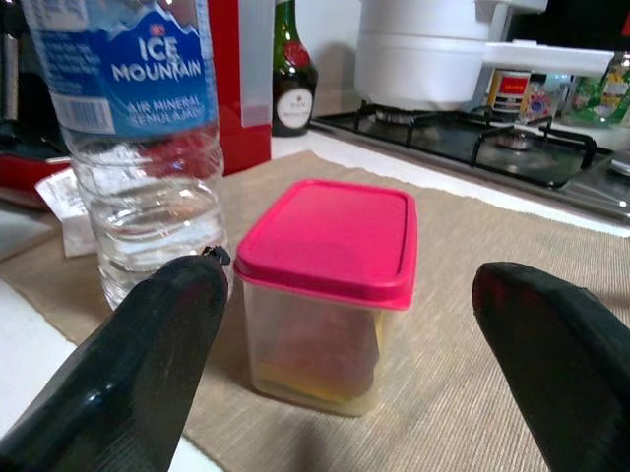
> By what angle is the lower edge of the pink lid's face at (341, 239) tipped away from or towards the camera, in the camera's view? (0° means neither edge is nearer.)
63° towards
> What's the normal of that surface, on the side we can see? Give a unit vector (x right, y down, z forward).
x=0.07, y=-0.89, z=-0.45
